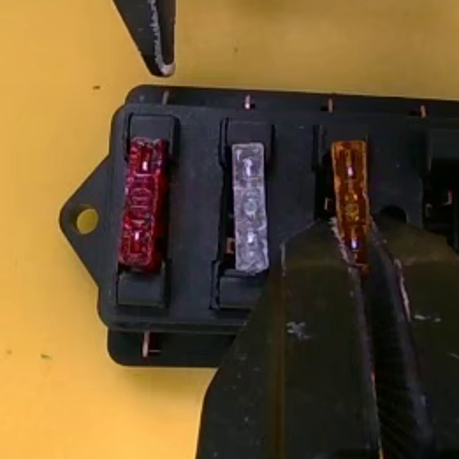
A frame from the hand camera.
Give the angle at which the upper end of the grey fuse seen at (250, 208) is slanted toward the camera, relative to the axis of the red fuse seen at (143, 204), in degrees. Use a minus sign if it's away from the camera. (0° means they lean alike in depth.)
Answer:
1
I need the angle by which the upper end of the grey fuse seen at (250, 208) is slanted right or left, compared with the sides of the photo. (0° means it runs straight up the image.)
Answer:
2 degrees left
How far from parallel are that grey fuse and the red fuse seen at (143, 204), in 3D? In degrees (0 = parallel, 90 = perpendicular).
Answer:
5 degrees
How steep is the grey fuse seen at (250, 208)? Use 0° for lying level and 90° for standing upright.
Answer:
4 degrees
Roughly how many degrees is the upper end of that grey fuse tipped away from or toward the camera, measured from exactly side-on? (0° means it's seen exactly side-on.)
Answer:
4 degrees away
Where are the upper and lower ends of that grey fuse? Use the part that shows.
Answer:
(247, 143) and (252, 273)
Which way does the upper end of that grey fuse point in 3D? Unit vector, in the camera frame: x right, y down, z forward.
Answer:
x=-0.03, y=-1.00, z=0.05
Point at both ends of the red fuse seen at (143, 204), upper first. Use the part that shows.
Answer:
(147, 138) and (139, 271)
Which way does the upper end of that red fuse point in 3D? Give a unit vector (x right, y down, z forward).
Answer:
x=0.04, y=-1.00, z=0.06
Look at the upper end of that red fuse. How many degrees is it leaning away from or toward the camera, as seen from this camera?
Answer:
5 degrees away
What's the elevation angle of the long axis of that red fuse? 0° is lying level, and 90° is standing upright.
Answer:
3 degrees
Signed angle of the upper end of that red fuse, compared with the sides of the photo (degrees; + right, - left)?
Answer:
4
